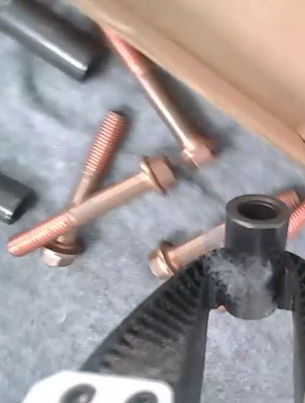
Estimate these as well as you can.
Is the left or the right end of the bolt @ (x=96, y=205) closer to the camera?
The right end
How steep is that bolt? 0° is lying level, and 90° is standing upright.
9 degrees
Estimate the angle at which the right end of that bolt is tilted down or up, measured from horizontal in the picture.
Up by 28 degrees
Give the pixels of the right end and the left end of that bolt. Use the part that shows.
(x=171, y=165) and (x=9, y=252)
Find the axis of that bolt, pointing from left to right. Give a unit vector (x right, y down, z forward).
(0.84, -0.48, -0.25)
